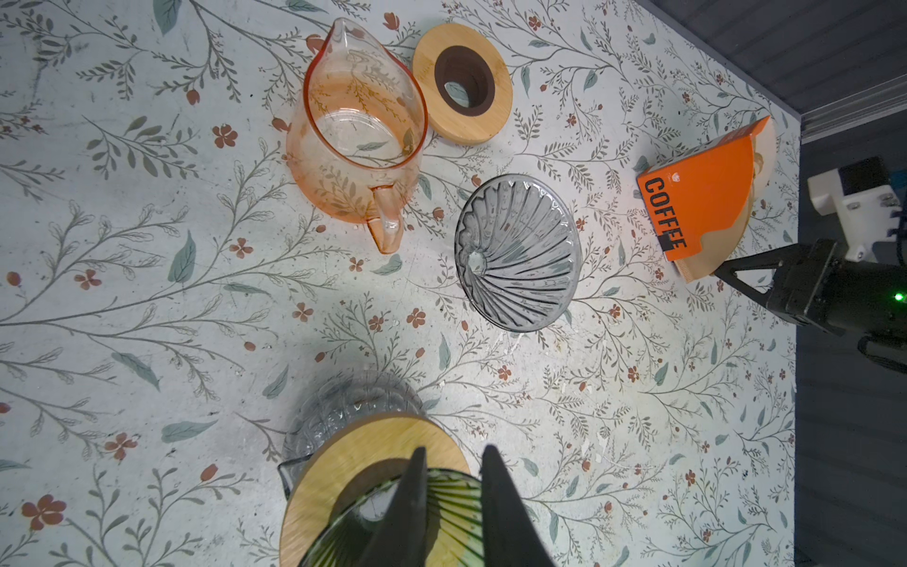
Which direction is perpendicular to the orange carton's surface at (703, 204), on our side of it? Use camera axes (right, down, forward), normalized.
x=-0.81, y=0.40, z=-0.42
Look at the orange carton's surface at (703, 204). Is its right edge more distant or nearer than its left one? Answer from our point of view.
Nearer.
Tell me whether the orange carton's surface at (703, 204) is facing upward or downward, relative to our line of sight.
Downward.
